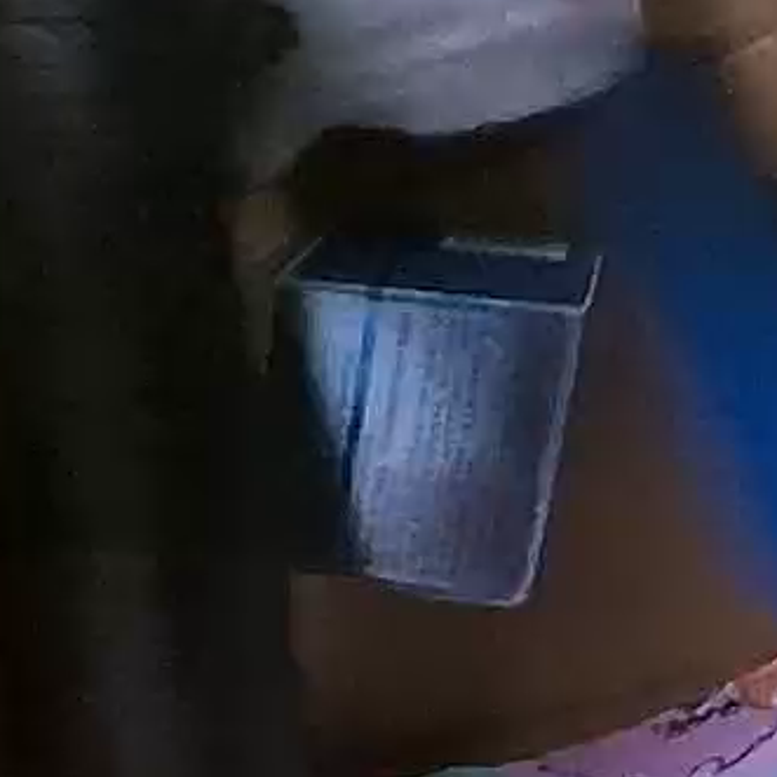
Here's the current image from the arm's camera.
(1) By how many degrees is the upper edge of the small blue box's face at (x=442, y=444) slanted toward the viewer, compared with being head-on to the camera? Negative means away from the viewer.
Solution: 17
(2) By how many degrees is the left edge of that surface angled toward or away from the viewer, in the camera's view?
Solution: Away from the viewer by 7 degrees
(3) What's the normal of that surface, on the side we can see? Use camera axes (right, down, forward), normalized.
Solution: x=-0.16, y=0.26, z=-0.95
